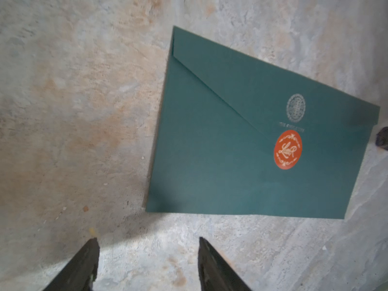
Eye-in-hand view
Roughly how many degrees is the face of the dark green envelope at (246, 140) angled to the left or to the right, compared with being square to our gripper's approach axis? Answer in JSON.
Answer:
{"direction": "right", "degrees": 15}
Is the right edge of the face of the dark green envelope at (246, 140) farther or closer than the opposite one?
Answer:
Farther
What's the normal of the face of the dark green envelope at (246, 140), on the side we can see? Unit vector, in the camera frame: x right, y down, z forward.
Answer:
(0.50, 0.14, -0.85)
